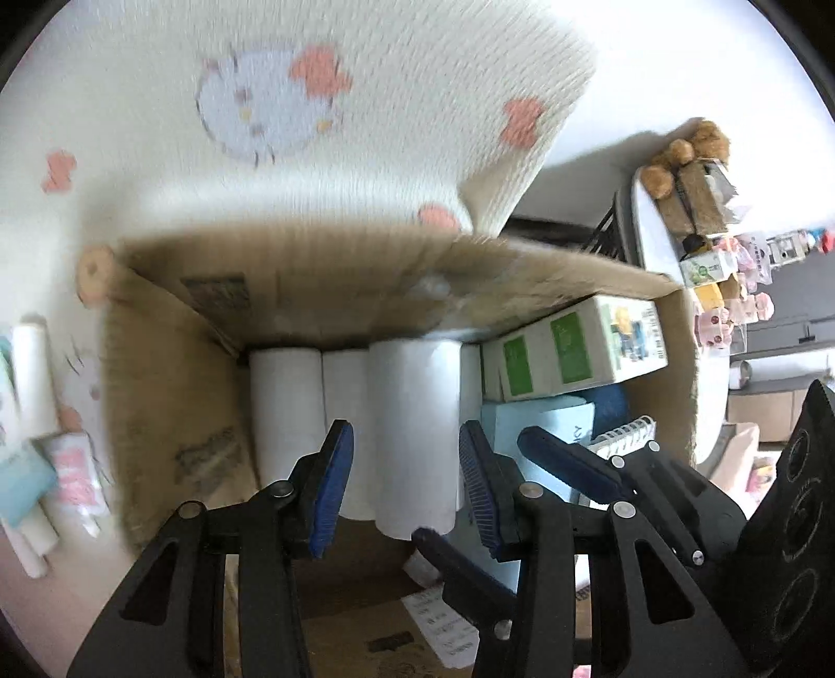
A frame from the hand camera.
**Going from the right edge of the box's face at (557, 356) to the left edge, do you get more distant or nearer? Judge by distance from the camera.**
more distant

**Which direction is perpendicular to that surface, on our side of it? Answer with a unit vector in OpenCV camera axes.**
(-0.88, 0.06, -0.47)

